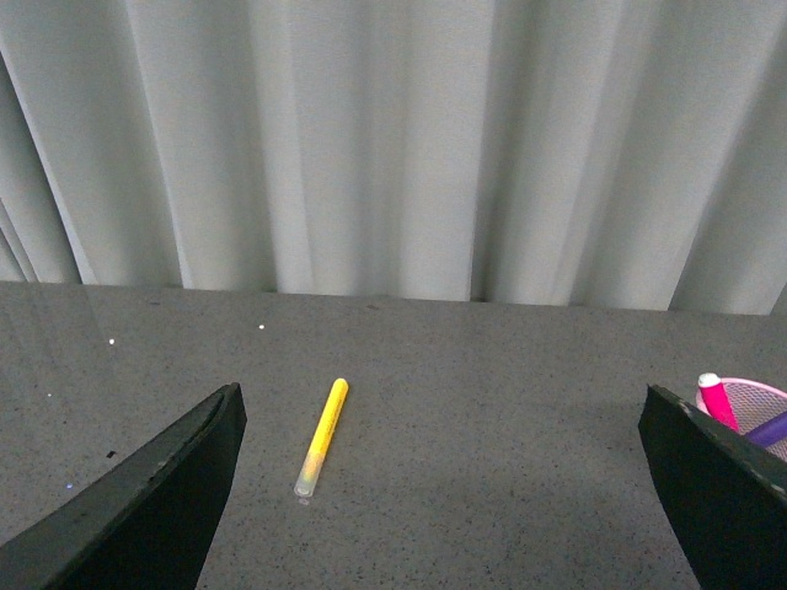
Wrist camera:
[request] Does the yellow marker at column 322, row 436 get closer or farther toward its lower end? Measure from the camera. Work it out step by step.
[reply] Ends: lower column 301, row 496; upper column 343, row 379
Axis, upper to lower (right, down, forward): [-0.17, 0.56, -0.81]
Result: closer
